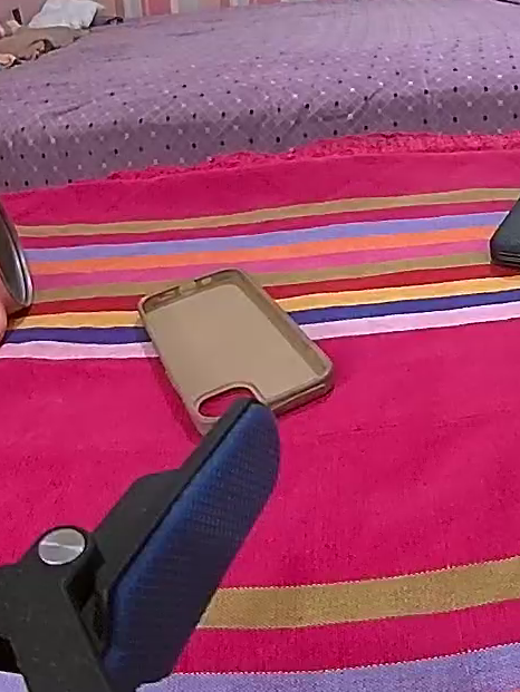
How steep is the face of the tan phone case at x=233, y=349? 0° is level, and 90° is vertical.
2 degrees
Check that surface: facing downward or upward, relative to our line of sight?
upward
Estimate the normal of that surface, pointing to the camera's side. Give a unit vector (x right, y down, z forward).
(-0.20, -0.82, -0.53)
